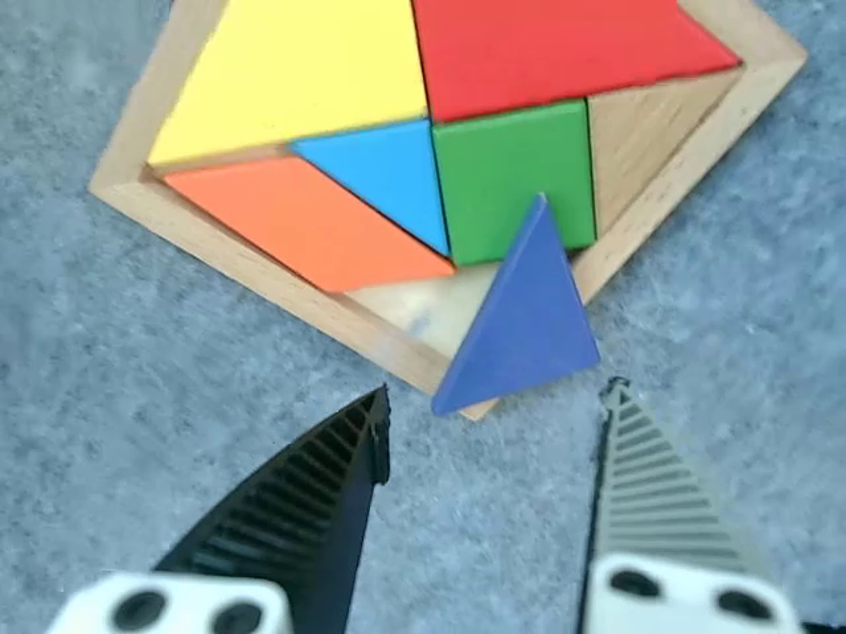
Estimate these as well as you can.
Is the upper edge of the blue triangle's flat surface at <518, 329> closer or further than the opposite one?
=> closer
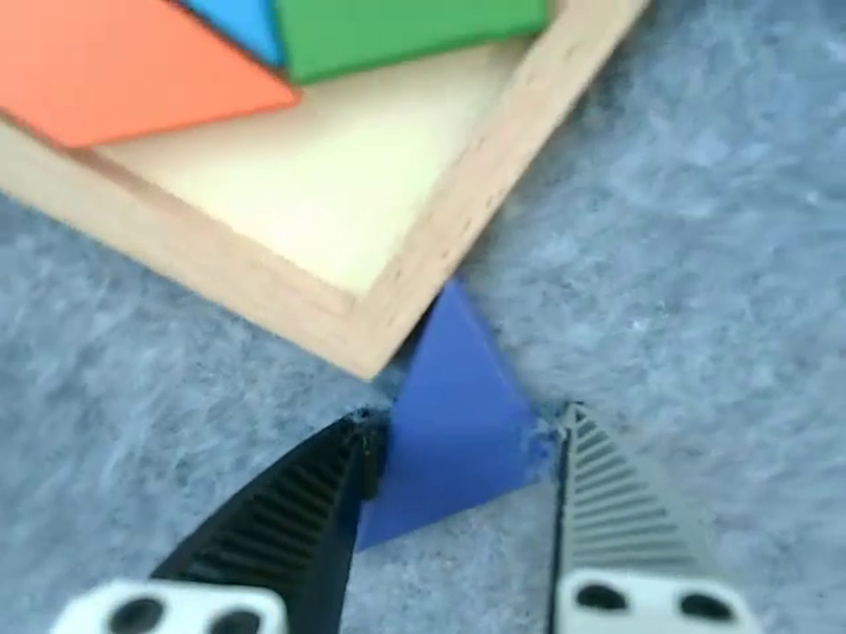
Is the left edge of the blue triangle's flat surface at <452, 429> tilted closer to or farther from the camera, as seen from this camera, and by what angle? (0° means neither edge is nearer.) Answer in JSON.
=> {"direction": "none", "degrees": 0}
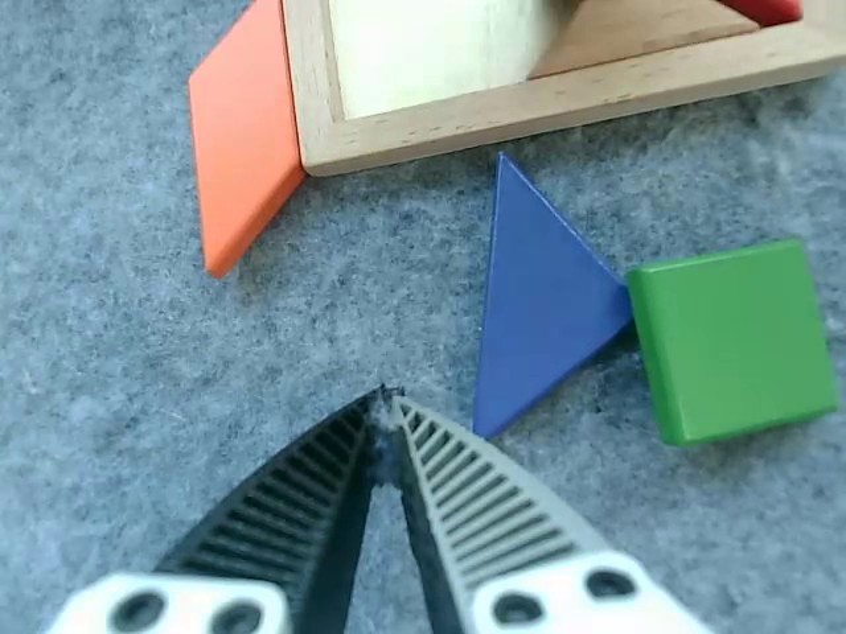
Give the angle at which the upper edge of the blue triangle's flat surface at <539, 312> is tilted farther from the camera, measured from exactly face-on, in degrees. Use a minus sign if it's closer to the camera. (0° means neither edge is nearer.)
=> 7
